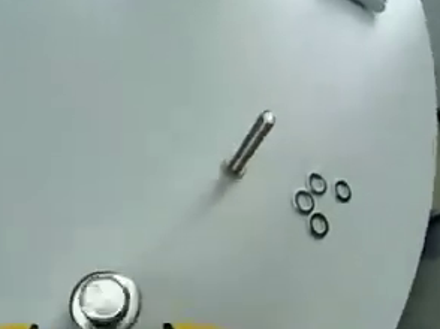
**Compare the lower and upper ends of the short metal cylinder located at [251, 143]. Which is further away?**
lower

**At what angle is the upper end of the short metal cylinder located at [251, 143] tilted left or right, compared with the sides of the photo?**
33 degrees right

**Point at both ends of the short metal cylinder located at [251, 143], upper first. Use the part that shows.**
[271, 112] and [230, 173]

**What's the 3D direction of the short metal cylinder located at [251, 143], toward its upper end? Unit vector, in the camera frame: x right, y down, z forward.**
[0.29, -0.47, -0.83]

